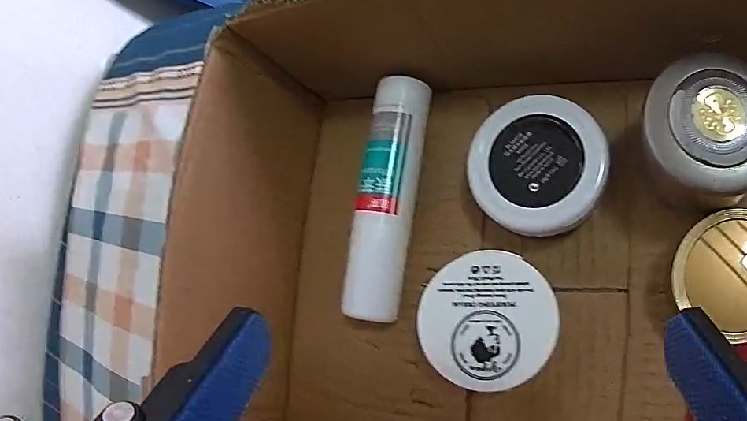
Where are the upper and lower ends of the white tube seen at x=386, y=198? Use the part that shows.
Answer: x=410, y=77 and x=365, y=320
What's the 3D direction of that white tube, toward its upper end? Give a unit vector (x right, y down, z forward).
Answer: x=0.18, y=-0.98, z=0.10
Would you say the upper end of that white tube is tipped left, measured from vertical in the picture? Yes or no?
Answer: No.
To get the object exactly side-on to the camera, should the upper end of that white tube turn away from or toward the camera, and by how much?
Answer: Turn it toward the camera by 8 degrees.
